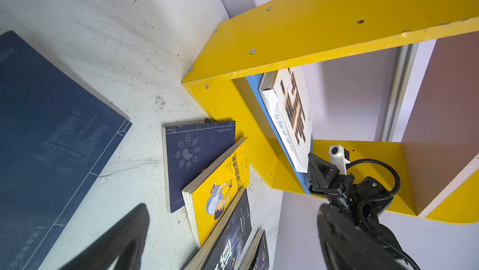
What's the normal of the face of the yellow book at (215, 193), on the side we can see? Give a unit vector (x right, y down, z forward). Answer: (0.88, 0.20, -0.43)
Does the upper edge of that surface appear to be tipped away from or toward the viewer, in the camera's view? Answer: Toward.
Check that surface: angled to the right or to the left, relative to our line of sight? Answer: Right.
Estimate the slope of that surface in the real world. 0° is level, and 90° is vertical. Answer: 13°.
